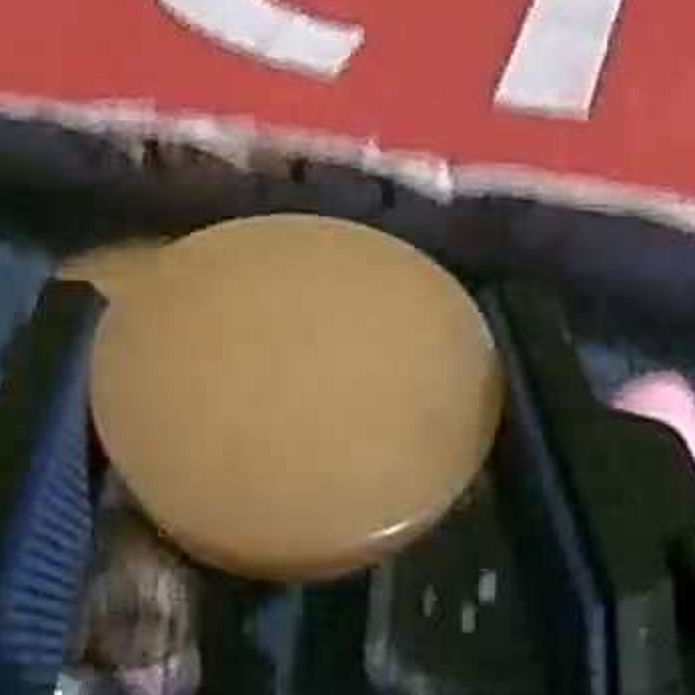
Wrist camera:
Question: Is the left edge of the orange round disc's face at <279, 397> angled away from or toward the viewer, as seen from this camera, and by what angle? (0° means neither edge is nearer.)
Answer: 1 deg toward

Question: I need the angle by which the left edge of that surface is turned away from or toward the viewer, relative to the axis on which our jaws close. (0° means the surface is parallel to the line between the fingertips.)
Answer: 1 deg toward

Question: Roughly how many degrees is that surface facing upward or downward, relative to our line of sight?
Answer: 26 deg up

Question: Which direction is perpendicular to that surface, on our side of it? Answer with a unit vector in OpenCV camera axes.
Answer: x=0.05, y=-0.48, z=-0.88

